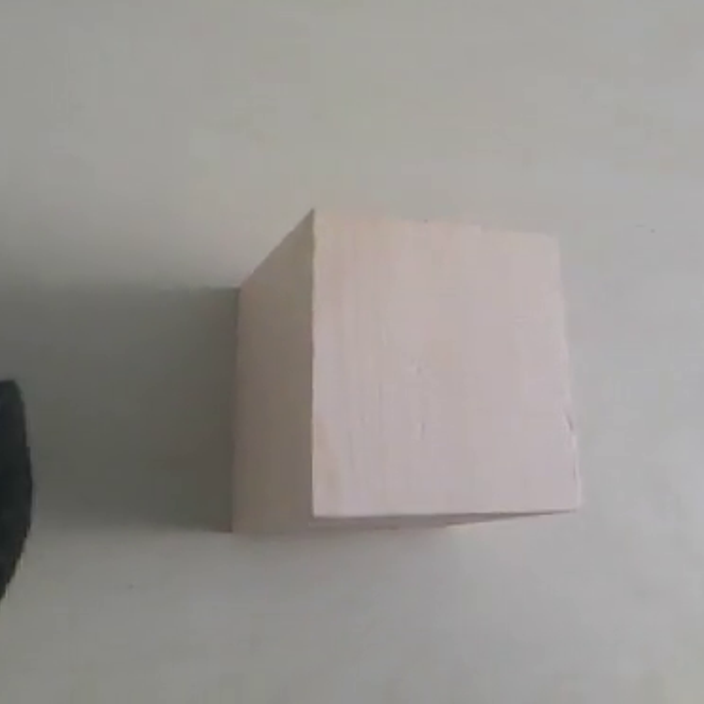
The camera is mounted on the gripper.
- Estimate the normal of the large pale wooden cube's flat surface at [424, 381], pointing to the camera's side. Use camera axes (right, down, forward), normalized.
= [0.36, -0.23, -0.91]
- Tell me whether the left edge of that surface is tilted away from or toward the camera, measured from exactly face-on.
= Toward the camera.
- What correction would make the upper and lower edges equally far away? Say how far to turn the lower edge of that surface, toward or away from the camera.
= Turn it away from the camera by 13°.
